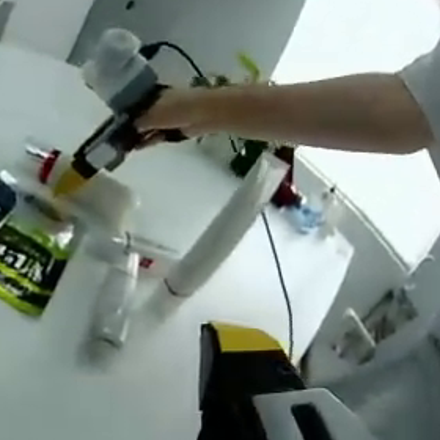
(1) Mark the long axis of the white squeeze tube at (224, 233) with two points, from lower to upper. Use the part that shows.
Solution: (163, 303) and (277, 157)
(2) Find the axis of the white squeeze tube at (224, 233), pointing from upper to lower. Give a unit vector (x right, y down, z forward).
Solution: [-0.60, 0.75, 0.29]
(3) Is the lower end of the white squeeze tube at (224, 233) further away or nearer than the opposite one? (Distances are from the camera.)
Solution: further away
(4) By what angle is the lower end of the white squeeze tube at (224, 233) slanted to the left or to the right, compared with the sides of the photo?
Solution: 38° to the left
